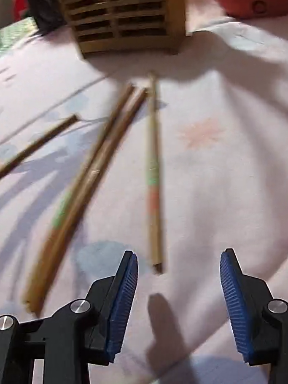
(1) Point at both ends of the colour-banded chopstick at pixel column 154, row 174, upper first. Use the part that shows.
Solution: column 153, row 74 and column 157, row 274
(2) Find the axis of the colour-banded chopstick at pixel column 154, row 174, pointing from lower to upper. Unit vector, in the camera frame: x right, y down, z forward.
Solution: [0.00, -0.82, 0.57]
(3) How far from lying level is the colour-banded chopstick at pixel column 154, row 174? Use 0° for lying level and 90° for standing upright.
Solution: 0 degrees.
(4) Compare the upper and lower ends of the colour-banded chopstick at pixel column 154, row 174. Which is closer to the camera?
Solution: Lower.
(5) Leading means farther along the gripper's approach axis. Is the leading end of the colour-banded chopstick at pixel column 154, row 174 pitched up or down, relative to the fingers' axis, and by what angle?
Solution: Up by 41 degrees.
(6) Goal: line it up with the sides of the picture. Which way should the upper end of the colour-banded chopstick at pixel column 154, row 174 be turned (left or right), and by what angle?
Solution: Turn it right by 1 degree.
